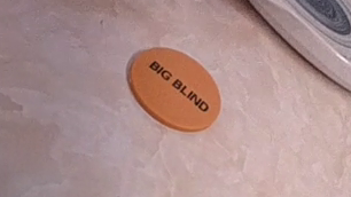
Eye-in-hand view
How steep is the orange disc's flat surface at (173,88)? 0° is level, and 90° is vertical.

1°

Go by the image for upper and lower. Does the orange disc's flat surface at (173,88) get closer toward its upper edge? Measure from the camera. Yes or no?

no

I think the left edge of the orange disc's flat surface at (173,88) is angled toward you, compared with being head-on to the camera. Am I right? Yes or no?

yes

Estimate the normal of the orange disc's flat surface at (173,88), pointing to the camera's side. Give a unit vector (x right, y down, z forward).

(0.41, -0.54, -0.73)

